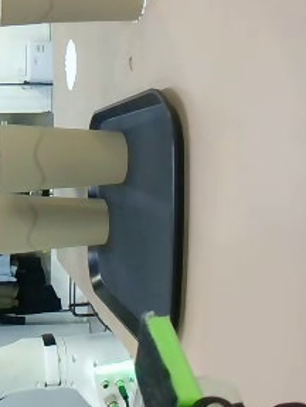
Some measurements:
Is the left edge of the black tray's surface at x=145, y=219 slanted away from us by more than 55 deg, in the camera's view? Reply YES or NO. YES
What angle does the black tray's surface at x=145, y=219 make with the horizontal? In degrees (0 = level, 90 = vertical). 1 deg
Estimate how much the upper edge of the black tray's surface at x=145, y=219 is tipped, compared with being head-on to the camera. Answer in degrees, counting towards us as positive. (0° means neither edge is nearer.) 5
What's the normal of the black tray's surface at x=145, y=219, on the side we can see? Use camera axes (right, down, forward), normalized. (-0.94, 0.02, -0.33)
